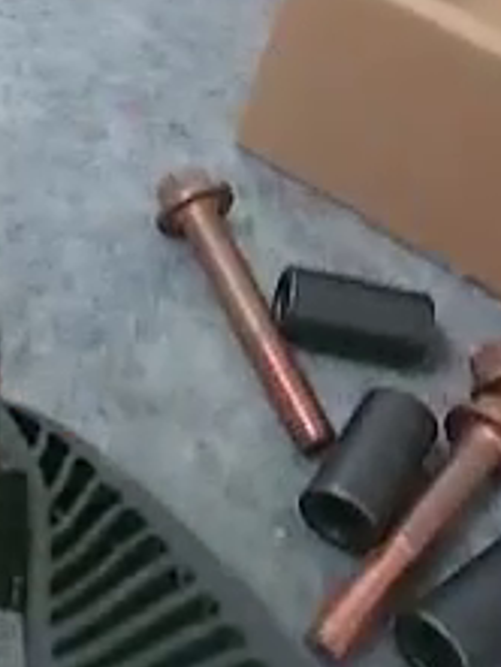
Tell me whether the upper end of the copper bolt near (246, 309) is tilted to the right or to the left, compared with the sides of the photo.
Left.
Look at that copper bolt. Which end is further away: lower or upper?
The upper end.
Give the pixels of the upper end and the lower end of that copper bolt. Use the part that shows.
(175, 172) and (320, 451)
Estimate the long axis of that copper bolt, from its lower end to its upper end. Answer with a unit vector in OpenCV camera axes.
x=-0.41, y=-0.83, z=0.37
